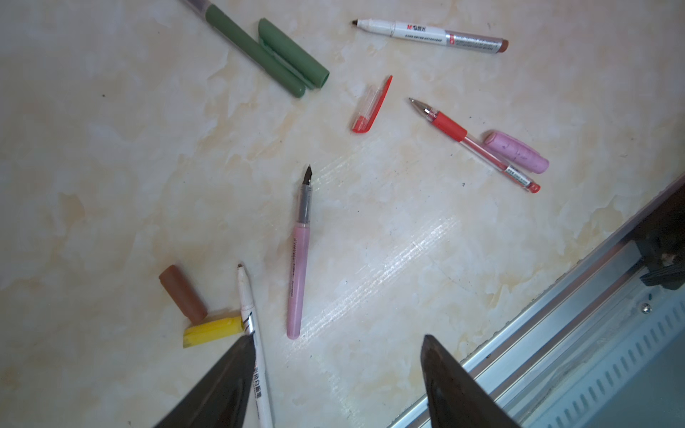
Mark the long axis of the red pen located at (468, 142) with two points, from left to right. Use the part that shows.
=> (409, 98) and (537, 192)
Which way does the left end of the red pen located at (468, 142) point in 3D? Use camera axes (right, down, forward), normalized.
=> x=-0.86, y=-0.47, z=-0.21
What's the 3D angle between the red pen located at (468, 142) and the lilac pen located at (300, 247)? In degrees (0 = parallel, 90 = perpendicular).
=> 67 degrees
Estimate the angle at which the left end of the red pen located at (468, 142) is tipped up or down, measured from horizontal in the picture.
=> 36 degrees up
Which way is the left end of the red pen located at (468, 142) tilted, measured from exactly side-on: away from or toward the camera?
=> toward the camera
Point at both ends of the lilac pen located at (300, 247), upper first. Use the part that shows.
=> (308, 165) and (292, 339)
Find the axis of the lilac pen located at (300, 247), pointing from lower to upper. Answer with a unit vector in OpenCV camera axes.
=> x=0.11, y=-0.99, z=-0.08
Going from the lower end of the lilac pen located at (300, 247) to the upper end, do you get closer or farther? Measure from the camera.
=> closer
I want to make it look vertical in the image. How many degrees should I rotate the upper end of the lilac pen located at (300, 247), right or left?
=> turn it 5 degrees left
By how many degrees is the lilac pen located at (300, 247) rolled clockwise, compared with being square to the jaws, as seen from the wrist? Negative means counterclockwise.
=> 7
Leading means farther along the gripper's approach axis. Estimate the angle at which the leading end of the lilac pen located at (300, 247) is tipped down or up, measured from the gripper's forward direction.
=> 67 degrees up
